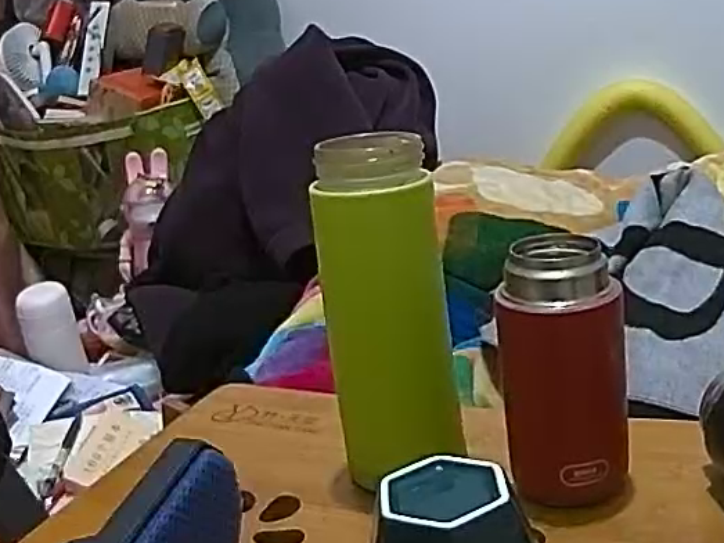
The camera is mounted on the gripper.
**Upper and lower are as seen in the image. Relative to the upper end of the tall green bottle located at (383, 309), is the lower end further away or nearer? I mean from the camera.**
Further away

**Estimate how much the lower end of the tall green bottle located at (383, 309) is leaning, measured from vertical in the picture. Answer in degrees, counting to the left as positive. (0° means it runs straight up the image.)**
-7

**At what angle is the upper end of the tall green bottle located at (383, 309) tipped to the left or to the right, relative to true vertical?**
To the left by 1 degree

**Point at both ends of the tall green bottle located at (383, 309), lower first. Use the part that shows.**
(409, 484) and (365, 133)

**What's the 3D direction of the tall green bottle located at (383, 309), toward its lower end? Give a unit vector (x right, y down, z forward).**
(0.12, 0.95, 0.28)

